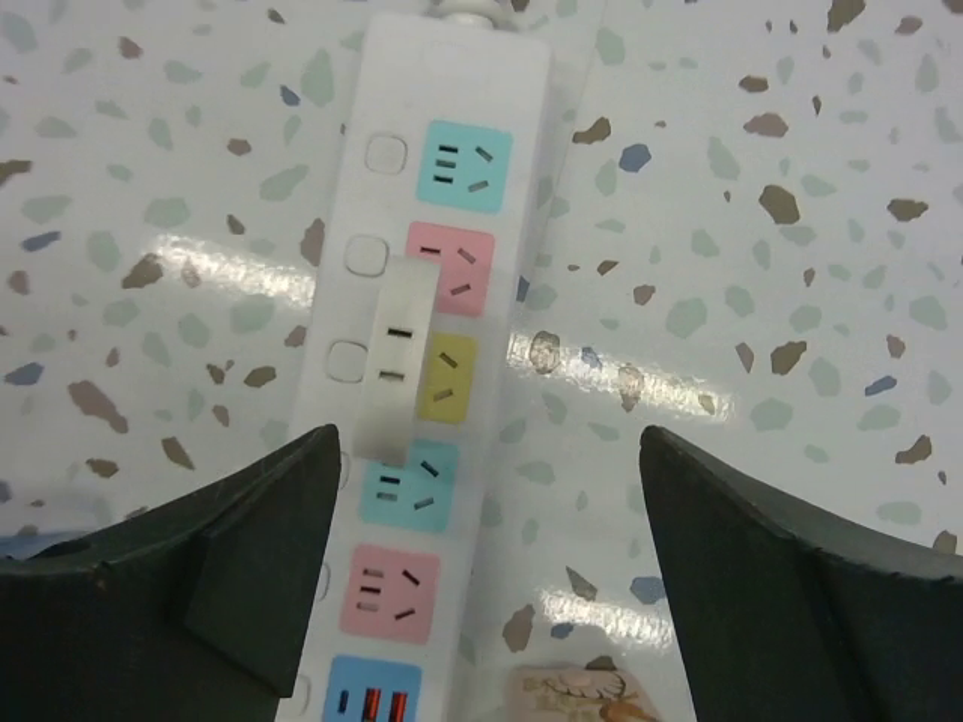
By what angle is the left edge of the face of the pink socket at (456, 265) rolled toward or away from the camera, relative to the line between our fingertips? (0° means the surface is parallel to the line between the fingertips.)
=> Toward by 3°
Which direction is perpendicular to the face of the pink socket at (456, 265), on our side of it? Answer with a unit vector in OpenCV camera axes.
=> [0.02, -0.07, -1.00]
